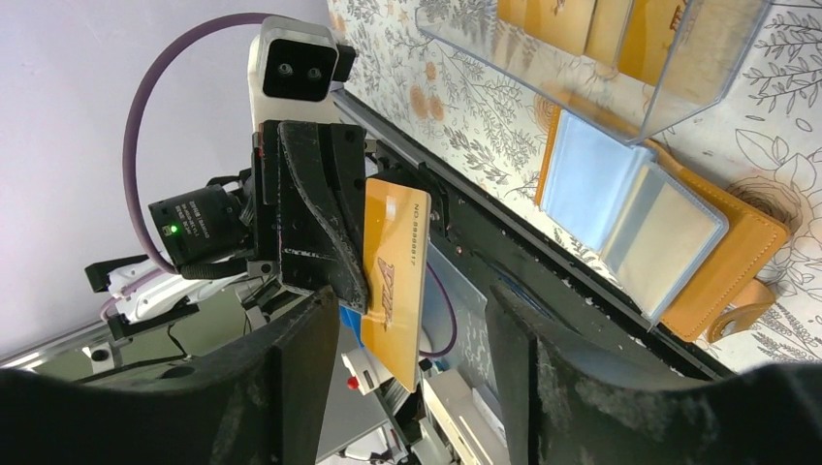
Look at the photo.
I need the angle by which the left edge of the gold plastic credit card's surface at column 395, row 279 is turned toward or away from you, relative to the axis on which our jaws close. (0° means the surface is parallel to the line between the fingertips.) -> 58° away from me.
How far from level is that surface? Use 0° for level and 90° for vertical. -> 22°.
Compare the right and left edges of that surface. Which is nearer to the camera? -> The right edge.
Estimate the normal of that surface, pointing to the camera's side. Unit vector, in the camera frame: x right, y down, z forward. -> [-0.86, 0.05, -0.51]
